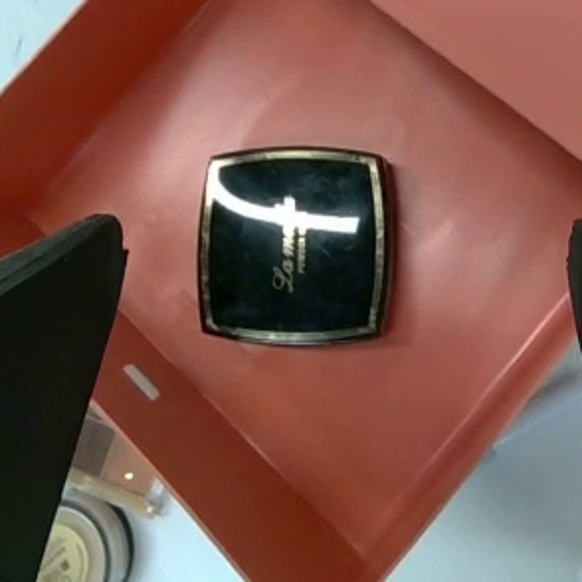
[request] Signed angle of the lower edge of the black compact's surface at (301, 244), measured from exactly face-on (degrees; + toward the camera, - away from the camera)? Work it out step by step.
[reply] Normal (right, down, forward): [-0.25, 0.01, -0.97]
Result: 3
